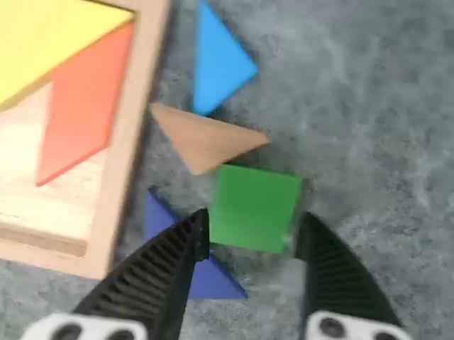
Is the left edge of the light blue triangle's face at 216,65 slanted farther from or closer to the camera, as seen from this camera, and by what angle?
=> 3 deg farther.
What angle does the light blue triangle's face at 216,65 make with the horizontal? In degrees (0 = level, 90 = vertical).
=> 2 deg.
